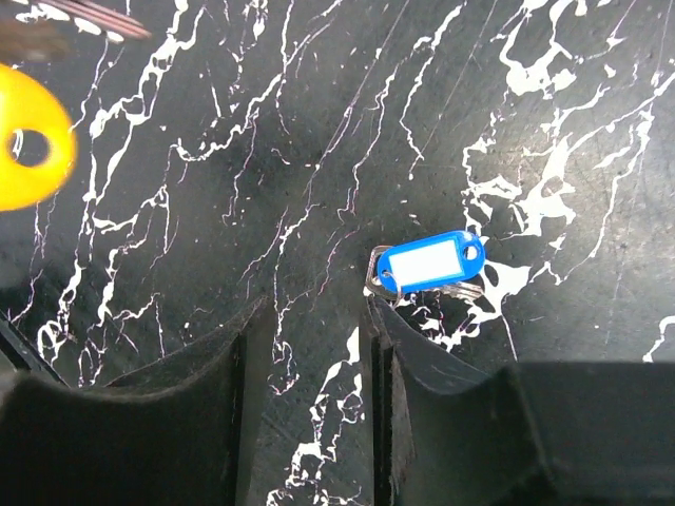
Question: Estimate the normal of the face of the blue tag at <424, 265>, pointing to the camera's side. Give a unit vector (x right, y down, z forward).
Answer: x=-0.37, y=0.07, z=-0.93

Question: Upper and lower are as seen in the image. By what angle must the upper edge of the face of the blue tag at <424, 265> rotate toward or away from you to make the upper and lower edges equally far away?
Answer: Turn it 6° away from me.

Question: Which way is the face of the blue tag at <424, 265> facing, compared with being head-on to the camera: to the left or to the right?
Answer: To the left.

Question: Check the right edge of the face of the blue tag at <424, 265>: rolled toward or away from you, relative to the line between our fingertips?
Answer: Toward me.

